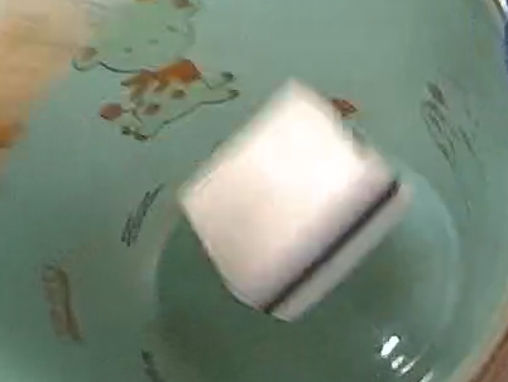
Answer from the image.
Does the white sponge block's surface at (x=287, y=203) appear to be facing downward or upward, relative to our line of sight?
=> upward
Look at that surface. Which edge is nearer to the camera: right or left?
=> the right edge
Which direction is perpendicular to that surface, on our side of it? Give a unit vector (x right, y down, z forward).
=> [-0.45, -0.21, -0.87]
